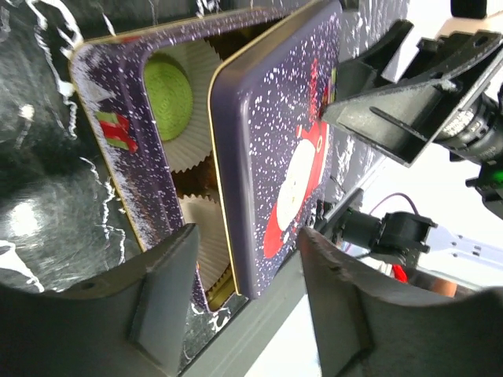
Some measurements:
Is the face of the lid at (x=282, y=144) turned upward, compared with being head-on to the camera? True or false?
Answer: False.
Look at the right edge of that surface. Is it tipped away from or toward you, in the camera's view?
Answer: Away.
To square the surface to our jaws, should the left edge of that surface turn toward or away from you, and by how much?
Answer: Turn it 61 deg away from me.
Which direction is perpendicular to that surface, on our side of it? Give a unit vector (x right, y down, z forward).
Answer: [0.87, 0.24, -0.43]
